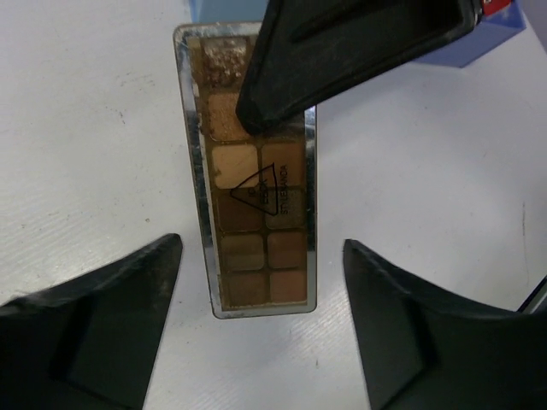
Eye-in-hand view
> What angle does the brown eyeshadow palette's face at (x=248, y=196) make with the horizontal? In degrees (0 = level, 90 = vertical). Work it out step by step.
Normal (right, down, forward): (0.05, 0.29, -0.96)
Up: (0.36, -0.19, -0.91)
Result: 33°
